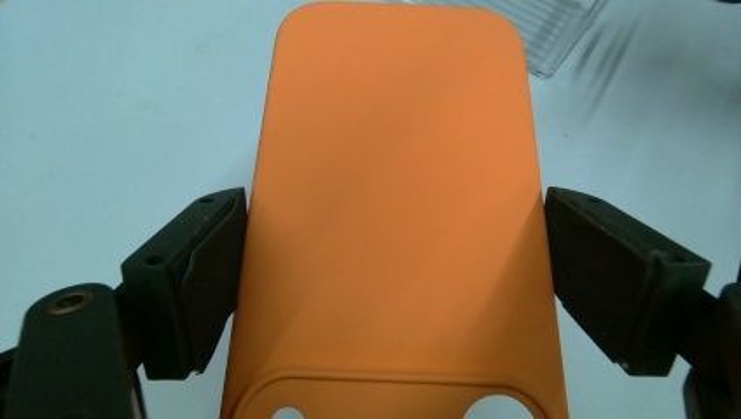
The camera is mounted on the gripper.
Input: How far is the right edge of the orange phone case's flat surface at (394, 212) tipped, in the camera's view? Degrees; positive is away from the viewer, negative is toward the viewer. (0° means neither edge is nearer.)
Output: 5
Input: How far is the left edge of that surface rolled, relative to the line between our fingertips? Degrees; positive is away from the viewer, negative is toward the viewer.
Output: -1
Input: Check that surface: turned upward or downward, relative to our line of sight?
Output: Up
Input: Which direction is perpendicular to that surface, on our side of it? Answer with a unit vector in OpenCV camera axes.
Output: [0.02, -0.33, -0.94]
